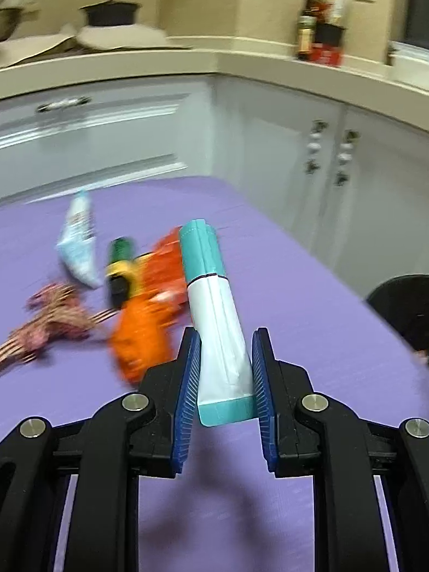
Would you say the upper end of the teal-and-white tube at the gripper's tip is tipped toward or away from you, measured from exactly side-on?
away from me
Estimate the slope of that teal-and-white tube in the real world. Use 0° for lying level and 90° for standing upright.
15°
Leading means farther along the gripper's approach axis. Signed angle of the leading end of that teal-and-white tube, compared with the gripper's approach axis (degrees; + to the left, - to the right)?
15
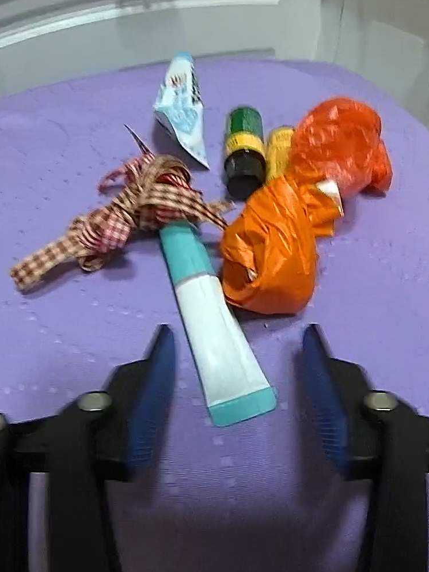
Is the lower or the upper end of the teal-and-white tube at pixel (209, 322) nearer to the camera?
the lower end
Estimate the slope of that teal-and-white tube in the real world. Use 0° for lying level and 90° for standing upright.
8°
